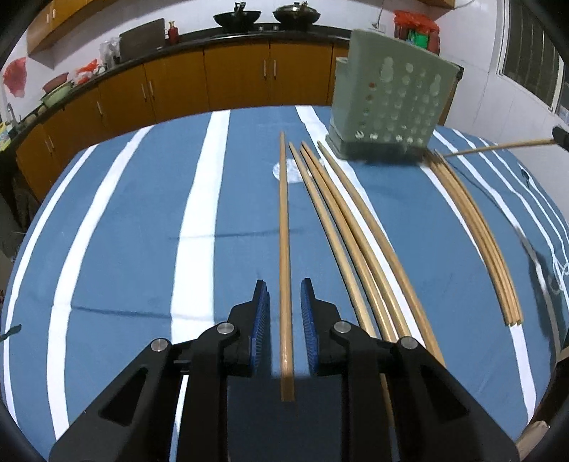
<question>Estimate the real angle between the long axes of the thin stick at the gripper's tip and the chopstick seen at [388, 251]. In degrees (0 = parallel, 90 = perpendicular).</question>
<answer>13°</answer>
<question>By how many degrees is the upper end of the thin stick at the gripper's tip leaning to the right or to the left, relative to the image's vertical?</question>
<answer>1° to the left</answer>
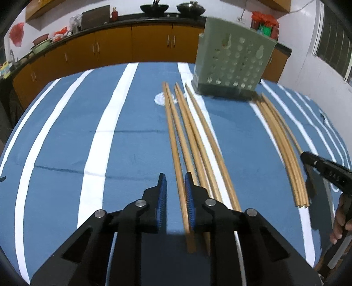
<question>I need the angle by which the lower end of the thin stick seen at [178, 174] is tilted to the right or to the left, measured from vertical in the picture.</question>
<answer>9° to the right</answer>
